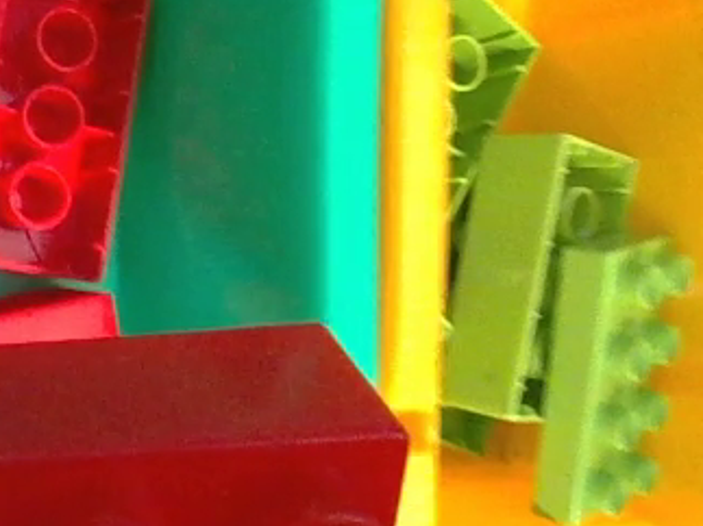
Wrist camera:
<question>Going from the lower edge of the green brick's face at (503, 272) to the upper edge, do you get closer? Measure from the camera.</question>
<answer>No</answer>
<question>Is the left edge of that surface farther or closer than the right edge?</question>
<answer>Farther</answer>
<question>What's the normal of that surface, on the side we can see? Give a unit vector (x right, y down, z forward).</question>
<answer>(-0.60, -0.14, -0.79)</answer>
